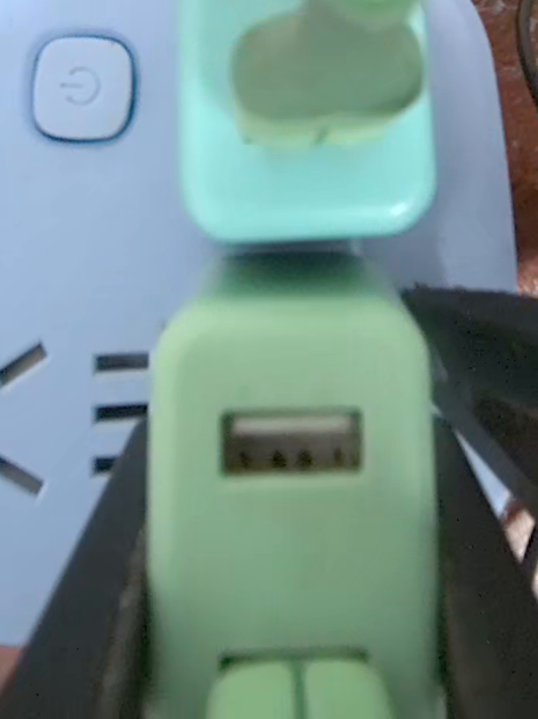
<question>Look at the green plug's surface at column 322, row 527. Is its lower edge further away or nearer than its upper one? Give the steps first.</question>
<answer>Normal (right, down, forward): [0.05, 0.21, -0.98]
Result: Further away</answer>
